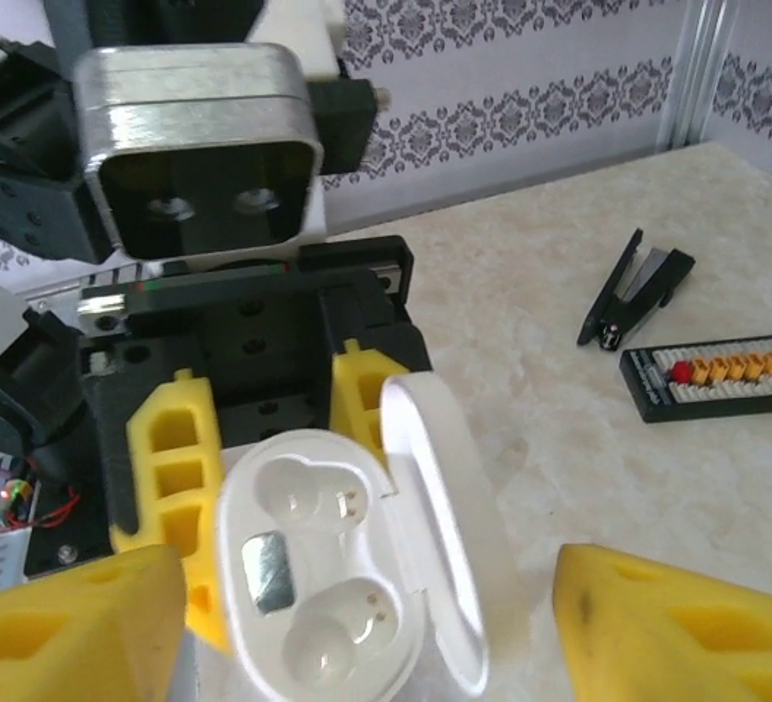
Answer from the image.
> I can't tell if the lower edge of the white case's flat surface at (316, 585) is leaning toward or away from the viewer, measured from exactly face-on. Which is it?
toward
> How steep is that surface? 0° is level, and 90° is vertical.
22 degrees
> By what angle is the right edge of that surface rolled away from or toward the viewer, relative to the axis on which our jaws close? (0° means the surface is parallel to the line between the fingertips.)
away by 8 degrees
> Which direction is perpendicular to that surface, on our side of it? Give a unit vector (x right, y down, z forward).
x=0.17, y=-0.50, z=-0.85
